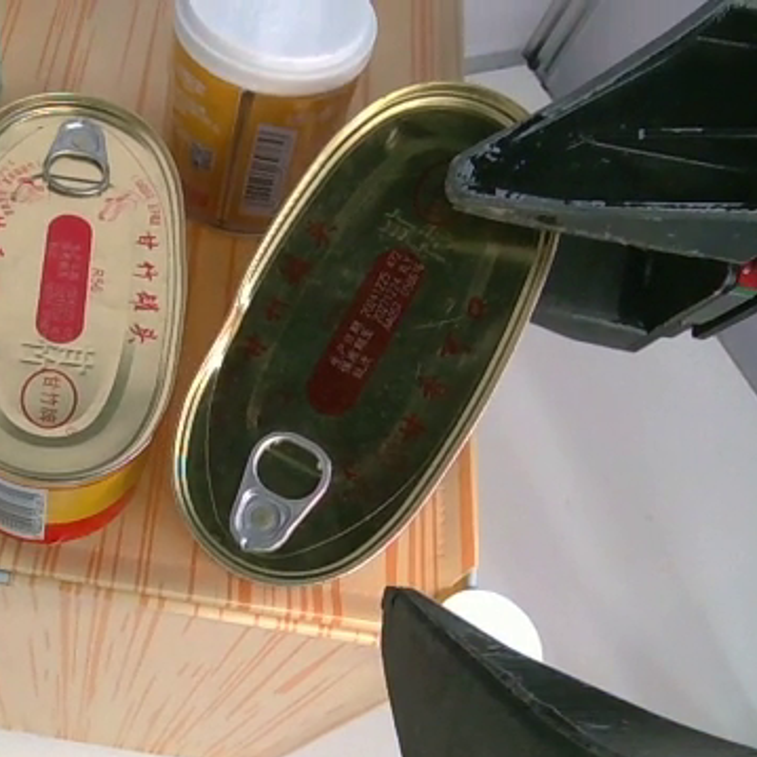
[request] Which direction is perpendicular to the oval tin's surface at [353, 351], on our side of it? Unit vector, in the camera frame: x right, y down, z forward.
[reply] x=0.12, y=-0.32, z=-0.94
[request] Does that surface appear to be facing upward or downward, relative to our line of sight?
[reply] Upward.
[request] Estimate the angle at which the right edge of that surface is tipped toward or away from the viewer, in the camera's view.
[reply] 5° away from the viewer.
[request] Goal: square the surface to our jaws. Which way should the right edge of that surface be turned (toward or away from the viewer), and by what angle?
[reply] Turn it 6° away from the viewer.
